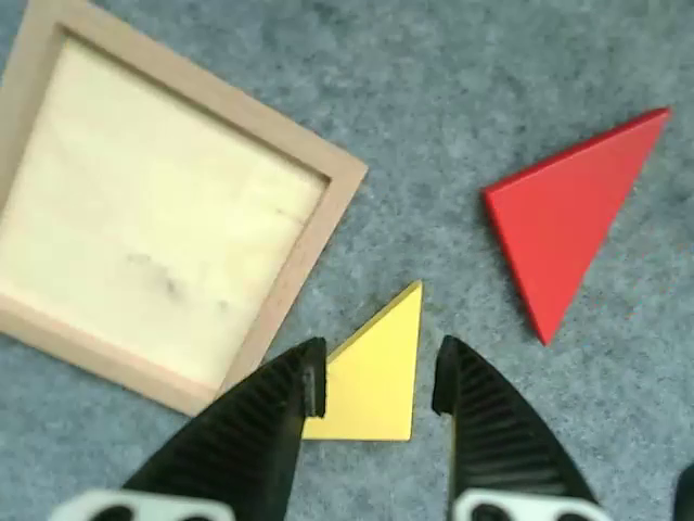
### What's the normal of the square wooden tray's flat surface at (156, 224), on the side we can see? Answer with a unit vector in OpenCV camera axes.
x=-0.01, y=0.29, z=-0.96

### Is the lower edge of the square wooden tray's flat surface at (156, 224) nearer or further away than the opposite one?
further away

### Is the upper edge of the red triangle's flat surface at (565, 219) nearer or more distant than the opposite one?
nearer

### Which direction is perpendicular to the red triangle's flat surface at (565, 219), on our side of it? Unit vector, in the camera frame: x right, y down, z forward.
x=0.02, y=0.31, z=-0.95

